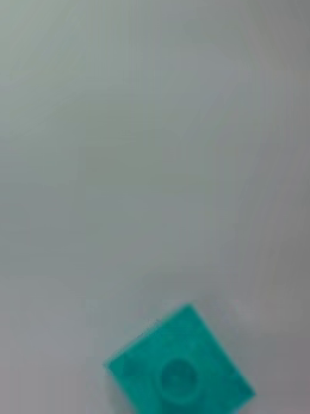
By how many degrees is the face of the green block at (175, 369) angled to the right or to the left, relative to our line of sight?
12° right

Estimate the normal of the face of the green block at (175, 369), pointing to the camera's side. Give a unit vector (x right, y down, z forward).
x=0.18, y=-0.14, z=-0.97

